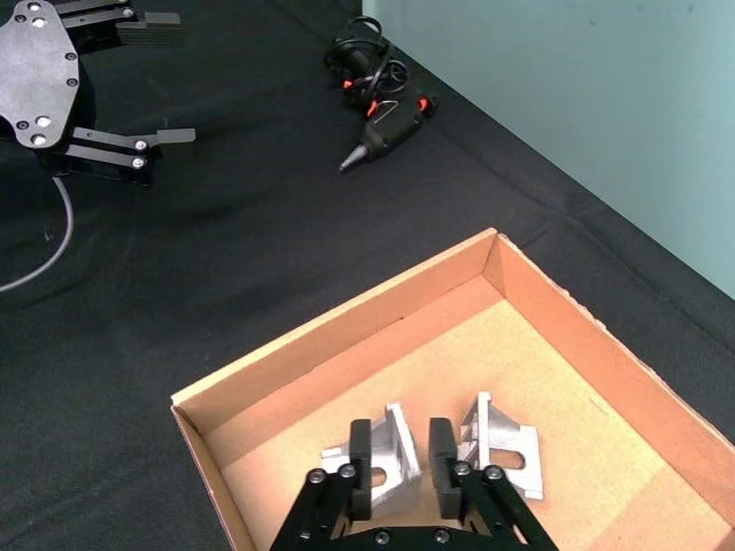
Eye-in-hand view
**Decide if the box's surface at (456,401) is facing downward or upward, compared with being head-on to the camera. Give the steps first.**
Normal (right, down, forward): [0.05, -0.59, -0.80]
Result: Up

